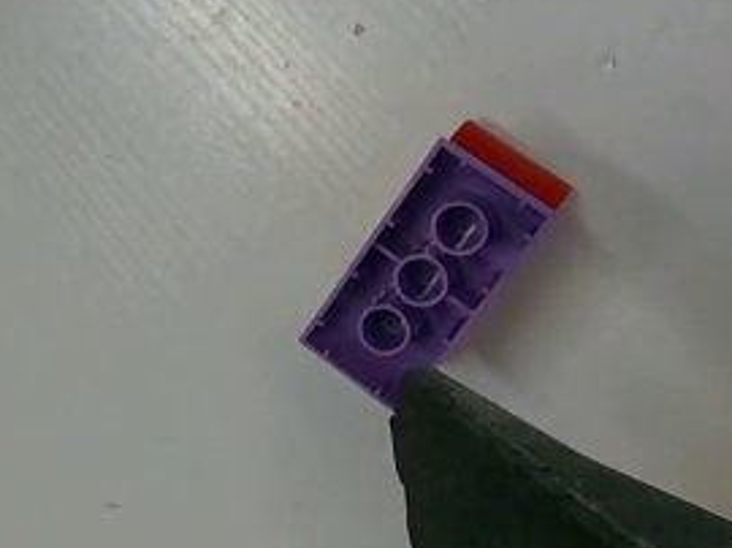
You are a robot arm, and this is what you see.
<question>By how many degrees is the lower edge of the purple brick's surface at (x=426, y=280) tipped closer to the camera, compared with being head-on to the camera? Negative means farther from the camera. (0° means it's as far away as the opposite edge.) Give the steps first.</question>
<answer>Normal (right, down, forward): x=-0.22, y=0.23, z=-0.95
Result: -14</answer>
